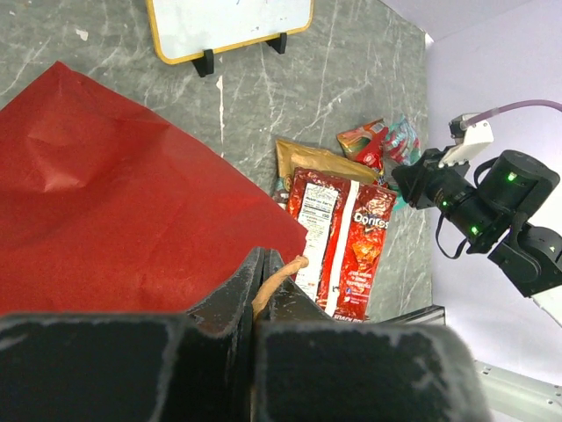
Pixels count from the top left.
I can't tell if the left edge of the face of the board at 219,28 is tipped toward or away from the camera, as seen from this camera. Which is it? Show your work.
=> Normal (right, down, forward): [0.74, 0.44, -0.50]
Result: toward
